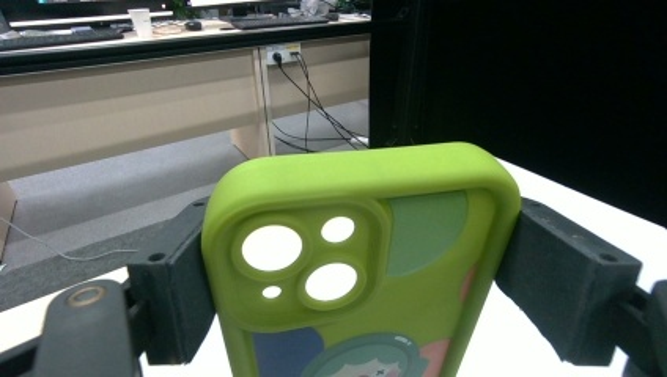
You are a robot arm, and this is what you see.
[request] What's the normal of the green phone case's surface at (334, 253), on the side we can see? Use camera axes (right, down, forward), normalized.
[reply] (0.19, 0.45, -0.87)
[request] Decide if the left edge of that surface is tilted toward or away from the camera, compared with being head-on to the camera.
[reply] toward
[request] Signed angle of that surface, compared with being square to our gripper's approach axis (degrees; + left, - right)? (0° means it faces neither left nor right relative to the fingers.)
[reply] -11
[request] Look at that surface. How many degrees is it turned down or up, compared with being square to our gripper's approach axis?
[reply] 10 degrees down
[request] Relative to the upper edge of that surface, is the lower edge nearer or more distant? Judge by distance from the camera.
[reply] more distant
